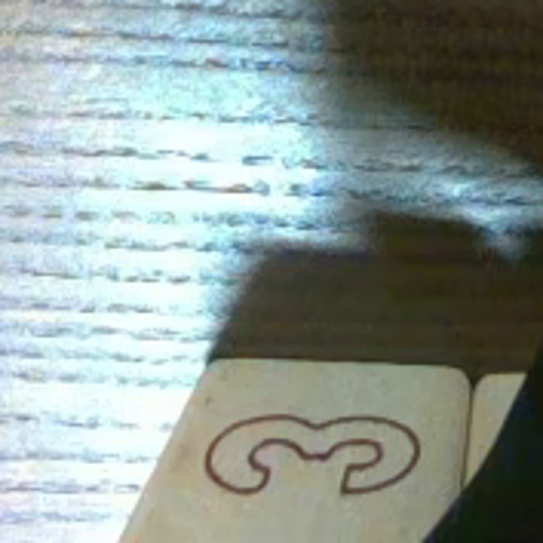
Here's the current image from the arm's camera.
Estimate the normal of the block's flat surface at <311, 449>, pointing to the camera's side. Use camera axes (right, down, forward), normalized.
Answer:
x=-0.09, y=-0.80, z=-0.60
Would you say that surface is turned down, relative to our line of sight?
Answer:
No.
